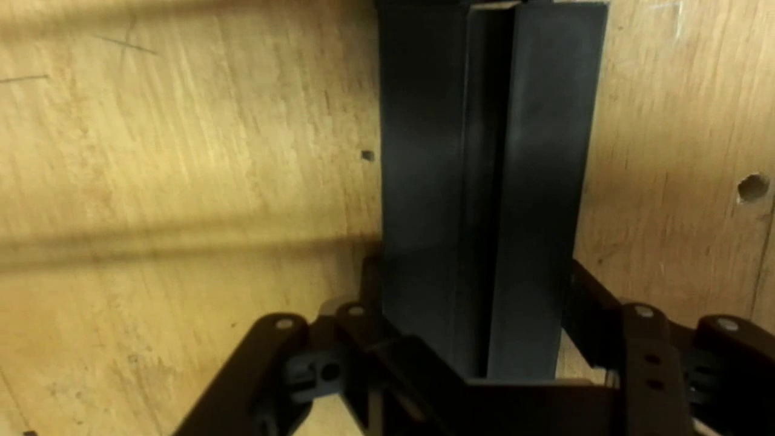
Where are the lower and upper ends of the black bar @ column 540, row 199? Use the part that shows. column 518, row 384 and column 563, row 1
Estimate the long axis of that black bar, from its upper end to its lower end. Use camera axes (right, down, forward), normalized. (0.01, 0.94, 0.35)
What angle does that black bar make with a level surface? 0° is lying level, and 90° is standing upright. 0°
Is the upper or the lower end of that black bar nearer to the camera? the upper end
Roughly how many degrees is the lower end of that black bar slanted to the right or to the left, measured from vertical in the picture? 7° to the left
